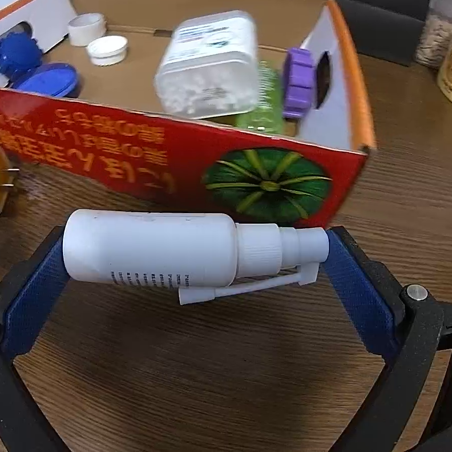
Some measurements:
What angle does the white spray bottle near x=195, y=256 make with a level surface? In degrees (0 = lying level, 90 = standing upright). 9°
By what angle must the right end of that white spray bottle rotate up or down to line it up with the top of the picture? Turn it 3° up
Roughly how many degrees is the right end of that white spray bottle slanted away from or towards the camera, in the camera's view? 10° away
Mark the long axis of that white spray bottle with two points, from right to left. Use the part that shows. x=328, y=255 and x=62, y=242
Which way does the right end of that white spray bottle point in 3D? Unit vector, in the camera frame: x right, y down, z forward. (0.97, 0.05, 0.24)
